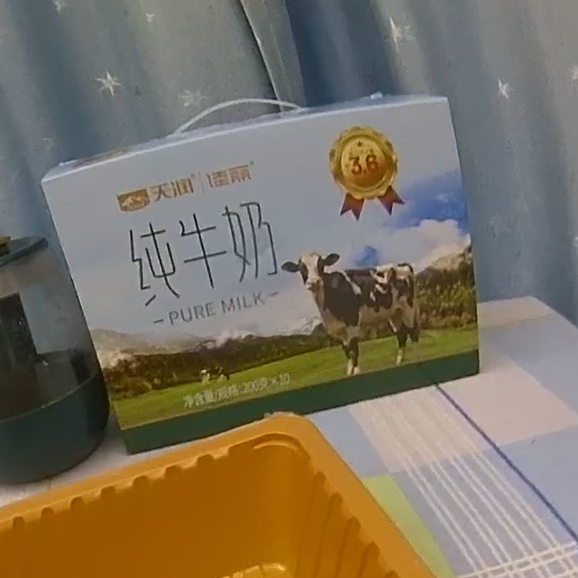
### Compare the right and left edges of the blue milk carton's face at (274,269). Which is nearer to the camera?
left

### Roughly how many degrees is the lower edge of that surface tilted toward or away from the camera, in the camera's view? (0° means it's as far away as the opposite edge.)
12 degrees away

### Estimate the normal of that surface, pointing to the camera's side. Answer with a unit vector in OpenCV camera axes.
(0.22, 0.23, -0.95)

